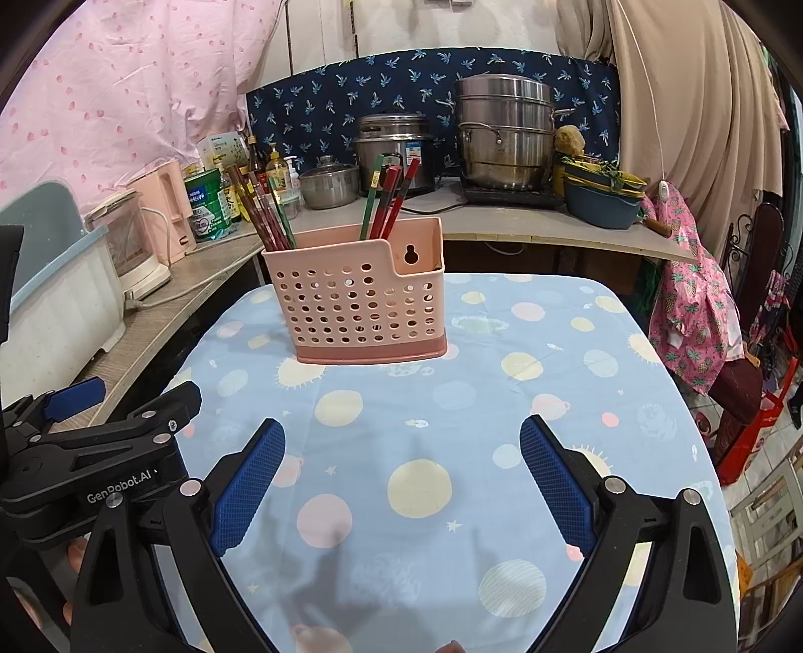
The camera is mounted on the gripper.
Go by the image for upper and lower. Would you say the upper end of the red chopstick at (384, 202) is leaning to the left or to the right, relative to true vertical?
to the right
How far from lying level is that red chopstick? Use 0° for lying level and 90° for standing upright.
58 degrees
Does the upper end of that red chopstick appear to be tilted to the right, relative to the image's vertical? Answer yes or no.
yes
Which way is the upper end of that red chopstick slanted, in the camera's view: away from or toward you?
toward me
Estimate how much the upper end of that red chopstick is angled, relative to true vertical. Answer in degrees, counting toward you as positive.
27
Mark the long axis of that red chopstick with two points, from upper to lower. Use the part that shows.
(395, 165) and (373, 239)
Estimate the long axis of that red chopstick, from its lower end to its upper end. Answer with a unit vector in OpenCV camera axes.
(0.25, -0.47, -0.85)
